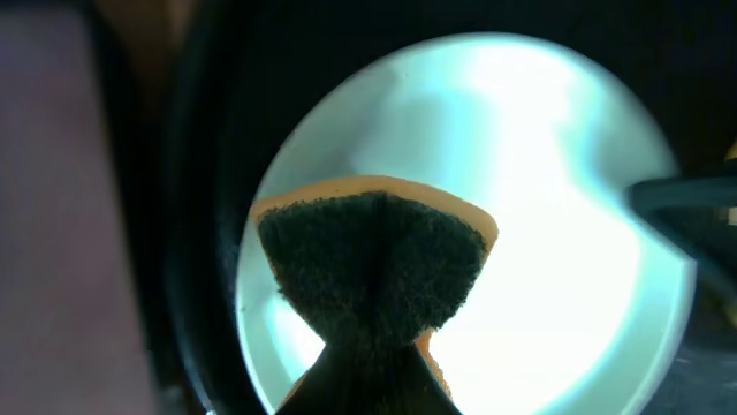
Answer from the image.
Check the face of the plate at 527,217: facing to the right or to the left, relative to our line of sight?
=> Right
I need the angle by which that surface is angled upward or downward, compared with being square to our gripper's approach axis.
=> Up by 19°
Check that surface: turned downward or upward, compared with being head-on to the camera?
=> Down
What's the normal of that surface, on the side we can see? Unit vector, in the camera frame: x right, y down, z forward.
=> x=0.16, y=0.11, z=-0.98
